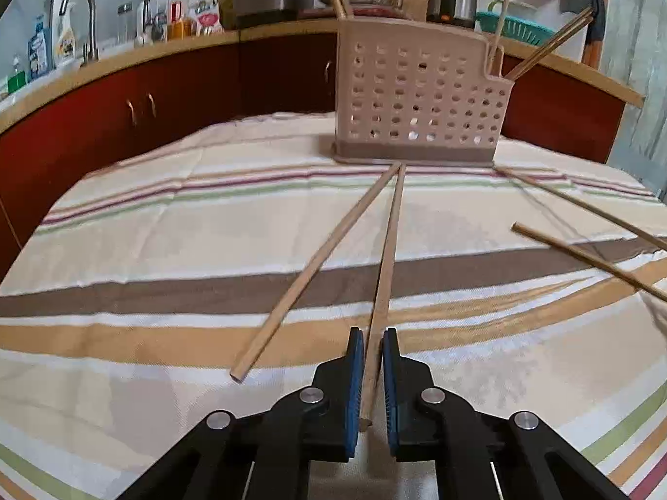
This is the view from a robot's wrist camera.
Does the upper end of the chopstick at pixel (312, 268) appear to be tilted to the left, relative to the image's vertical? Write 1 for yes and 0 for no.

0

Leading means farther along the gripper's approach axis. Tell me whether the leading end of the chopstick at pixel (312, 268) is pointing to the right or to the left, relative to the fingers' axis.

to the right

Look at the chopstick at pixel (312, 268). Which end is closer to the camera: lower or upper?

the lower end

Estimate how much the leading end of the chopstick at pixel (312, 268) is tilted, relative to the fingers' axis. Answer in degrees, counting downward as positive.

-26

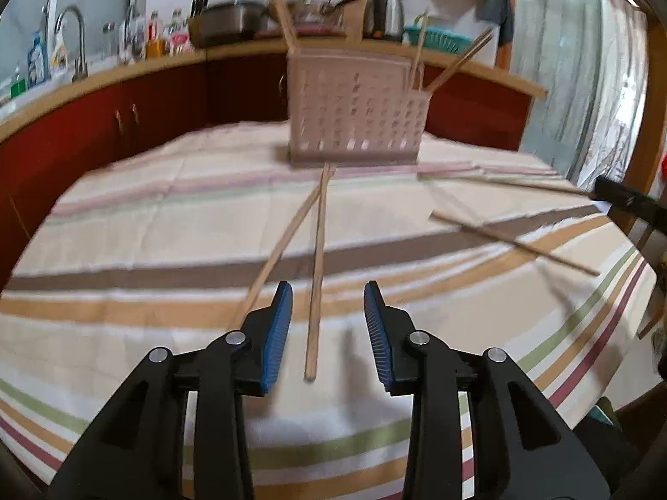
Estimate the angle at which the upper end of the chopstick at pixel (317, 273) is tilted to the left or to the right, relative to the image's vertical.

4 deg to the right

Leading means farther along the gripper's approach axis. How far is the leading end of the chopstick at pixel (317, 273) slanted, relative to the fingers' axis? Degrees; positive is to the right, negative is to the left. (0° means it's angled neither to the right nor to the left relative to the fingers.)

2

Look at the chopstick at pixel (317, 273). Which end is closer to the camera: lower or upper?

the lower end

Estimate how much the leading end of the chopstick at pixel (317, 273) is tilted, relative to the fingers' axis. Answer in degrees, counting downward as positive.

-23

